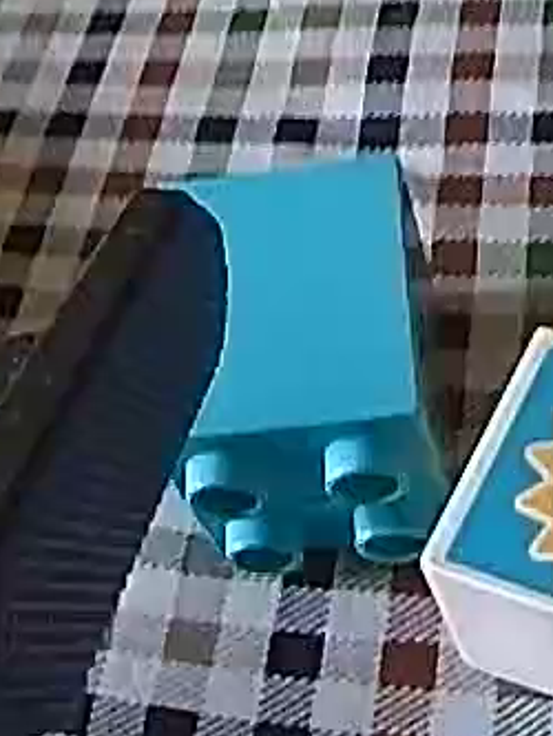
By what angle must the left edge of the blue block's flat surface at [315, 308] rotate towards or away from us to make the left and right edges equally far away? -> turn it towards us by 16°
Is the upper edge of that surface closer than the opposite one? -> no
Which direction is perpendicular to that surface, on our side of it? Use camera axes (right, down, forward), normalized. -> [-0.25, -0.52, -0.82]
